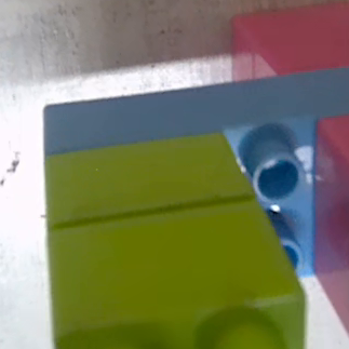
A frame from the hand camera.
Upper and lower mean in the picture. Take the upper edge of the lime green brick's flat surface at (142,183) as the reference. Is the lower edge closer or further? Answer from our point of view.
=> closer
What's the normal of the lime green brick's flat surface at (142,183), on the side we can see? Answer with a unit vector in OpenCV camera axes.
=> [-0.04, -0.86, -0.50]
